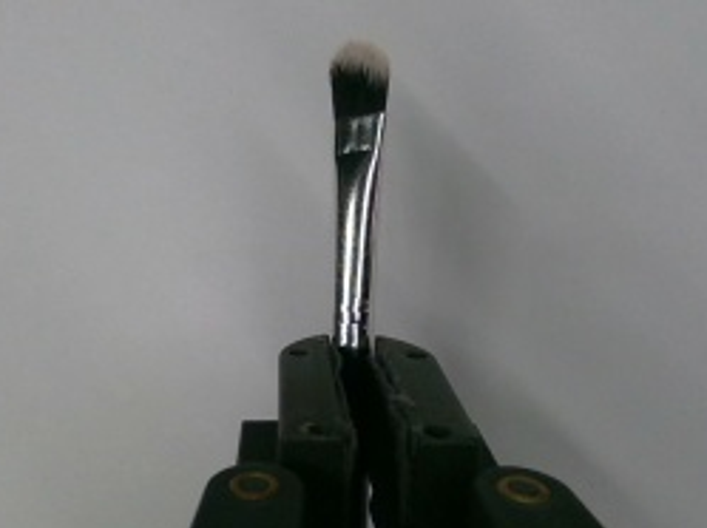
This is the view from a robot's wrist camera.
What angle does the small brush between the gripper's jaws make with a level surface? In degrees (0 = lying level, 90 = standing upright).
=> 26°
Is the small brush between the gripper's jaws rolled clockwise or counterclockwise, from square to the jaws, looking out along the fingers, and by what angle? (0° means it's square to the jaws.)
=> 0°
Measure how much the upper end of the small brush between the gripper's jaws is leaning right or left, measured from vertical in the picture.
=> 2° right
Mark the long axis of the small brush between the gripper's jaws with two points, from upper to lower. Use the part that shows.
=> <362, 43> and <351, 353>
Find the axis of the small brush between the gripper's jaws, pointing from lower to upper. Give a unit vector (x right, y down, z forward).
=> x=0.03, y=-0.99, z=-0.15
